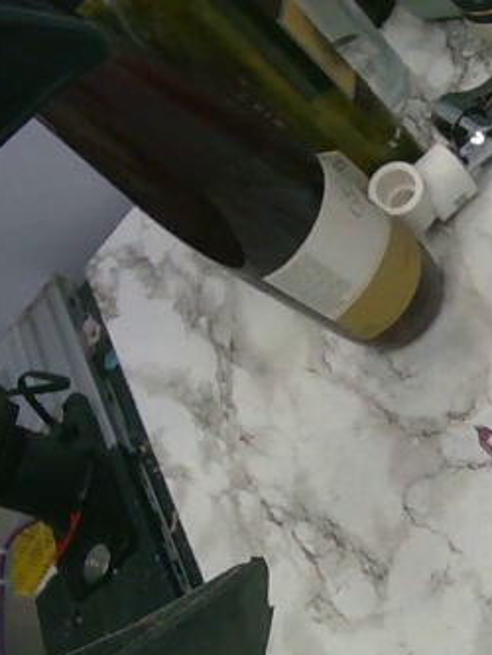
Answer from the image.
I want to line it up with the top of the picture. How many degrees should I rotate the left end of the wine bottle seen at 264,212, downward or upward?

Turn it down by 34 deg

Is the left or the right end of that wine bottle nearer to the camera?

Left

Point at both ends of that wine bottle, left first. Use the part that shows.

63,74 and 429,324

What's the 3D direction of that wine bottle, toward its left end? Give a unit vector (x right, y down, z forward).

[-0.78, -0.41, -0.47]

